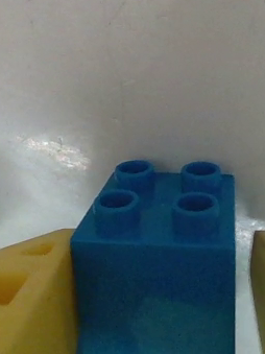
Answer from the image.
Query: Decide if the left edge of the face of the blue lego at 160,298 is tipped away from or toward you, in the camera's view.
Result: Away from me
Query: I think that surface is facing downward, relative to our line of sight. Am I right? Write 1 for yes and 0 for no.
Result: 1
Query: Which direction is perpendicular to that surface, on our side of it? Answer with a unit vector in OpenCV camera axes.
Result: x=-0.22, y=0.37, z=-0.90
